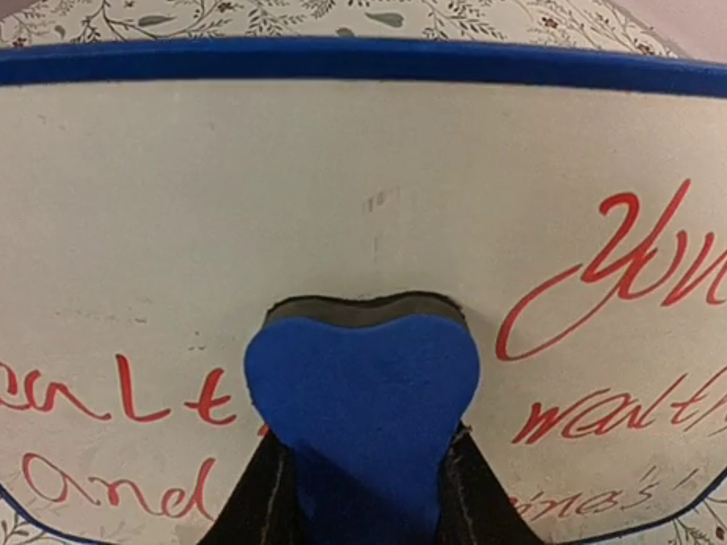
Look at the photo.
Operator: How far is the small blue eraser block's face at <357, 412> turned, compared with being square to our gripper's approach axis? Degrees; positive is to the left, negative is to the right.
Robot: 3
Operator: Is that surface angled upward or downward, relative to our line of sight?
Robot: Down.
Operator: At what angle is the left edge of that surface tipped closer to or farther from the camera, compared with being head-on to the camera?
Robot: 4° farther.
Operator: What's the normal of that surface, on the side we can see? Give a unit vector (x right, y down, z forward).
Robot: [-0.05, 0.14, -0.99]
